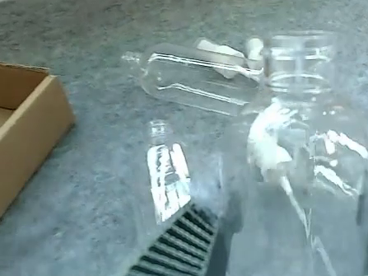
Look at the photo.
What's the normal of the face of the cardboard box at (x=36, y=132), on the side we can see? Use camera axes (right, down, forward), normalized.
[0.94, 0.19, -0.29]

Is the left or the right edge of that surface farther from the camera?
The right edge.

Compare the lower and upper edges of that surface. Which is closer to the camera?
The upper edge.

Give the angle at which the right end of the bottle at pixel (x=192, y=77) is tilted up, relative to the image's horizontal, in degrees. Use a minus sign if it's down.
-11

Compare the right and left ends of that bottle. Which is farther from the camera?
The left end.

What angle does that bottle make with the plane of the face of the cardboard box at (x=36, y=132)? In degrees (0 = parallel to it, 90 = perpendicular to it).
81°.

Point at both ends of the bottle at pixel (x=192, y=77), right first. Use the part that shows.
(x=258, y=90) and (x=121, y=64)

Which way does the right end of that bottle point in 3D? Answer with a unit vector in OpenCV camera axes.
[0.87, 0.21, -0.44]

